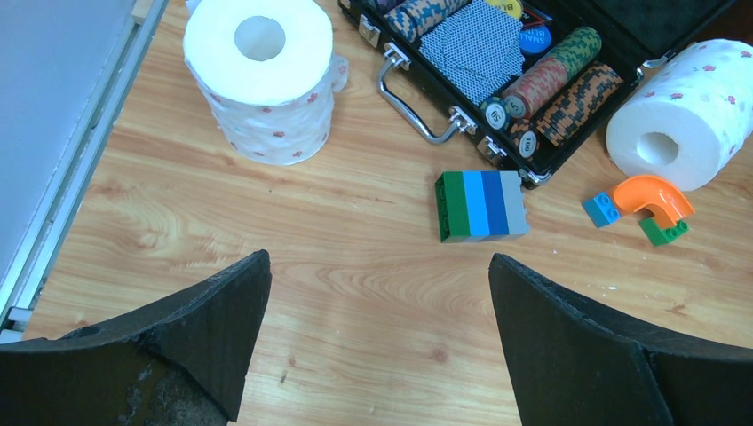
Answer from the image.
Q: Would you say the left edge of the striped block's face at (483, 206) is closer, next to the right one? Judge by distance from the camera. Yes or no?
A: Yes
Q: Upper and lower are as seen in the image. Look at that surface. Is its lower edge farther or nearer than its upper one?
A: Nearer
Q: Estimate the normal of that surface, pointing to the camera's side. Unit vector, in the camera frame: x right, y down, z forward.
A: x=0.12, y=-0.26, z=-0.96
